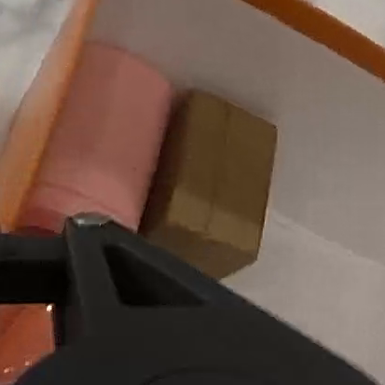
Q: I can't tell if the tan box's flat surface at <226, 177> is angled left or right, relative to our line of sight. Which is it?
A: right
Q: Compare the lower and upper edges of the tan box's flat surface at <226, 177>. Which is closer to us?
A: lower
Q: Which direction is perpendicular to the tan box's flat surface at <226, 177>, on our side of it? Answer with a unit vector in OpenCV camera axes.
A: (0.50, -0.35, -0.80)
